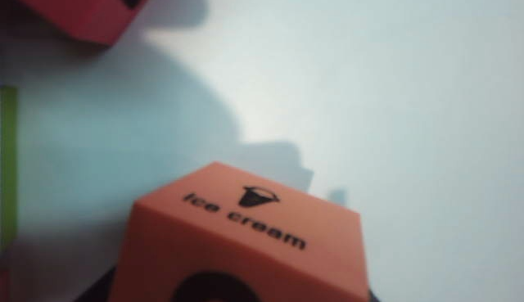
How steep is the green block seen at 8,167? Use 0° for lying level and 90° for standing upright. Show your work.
Ends: lower 8,249; upper 8,87
Axis, upper to lower (right, down, forward): [-0.10, 0.97, 0.20]
Up: [0.22, 0.25, -0.94]
Result: 2 deg
